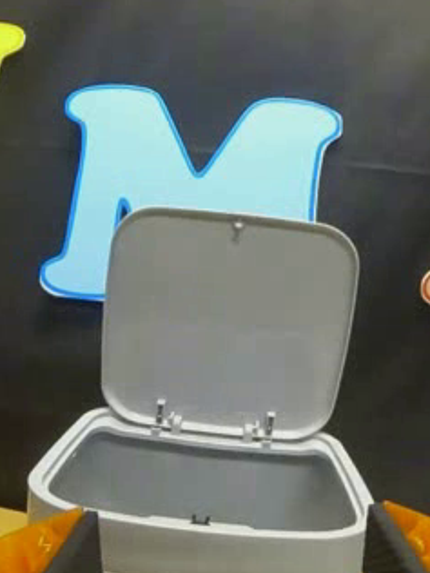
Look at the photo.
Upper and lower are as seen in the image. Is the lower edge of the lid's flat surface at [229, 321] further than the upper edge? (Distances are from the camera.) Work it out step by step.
Normal (right, down, forward): (-0.04, 0.29, -0.96)
Result: yes

